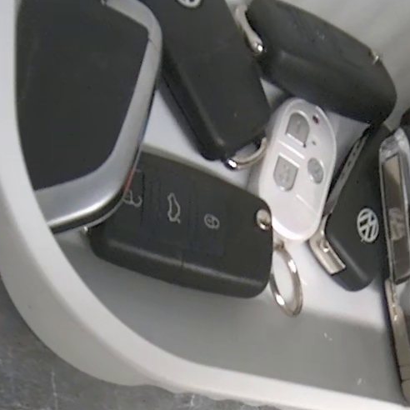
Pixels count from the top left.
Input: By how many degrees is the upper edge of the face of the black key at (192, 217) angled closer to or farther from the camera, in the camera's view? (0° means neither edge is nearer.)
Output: 23° farther
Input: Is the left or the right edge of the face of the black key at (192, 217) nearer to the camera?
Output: Left
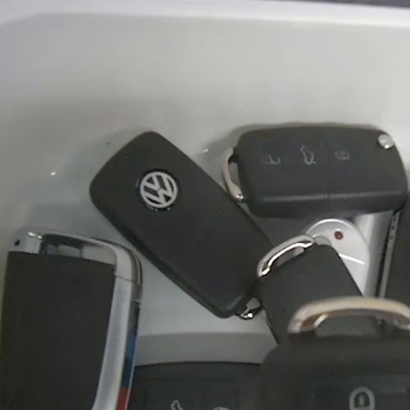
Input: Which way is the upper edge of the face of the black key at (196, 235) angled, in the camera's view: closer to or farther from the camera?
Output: Farther
